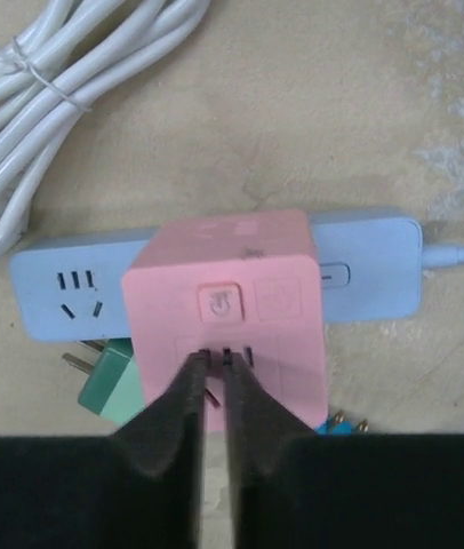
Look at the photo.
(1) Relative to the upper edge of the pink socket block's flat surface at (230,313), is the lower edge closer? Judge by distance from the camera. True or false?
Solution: false
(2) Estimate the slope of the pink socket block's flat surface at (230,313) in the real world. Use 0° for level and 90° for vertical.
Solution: 2°
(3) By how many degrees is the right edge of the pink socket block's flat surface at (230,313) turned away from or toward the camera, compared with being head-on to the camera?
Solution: 5° toward the camera
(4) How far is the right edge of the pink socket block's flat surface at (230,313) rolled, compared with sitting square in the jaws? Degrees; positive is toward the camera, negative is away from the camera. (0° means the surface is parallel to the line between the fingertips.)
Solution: 6
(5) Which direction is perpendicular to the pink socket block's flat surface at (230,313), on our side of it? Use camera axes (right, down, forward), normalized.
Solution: [-0.08, 0.33, -0.94]
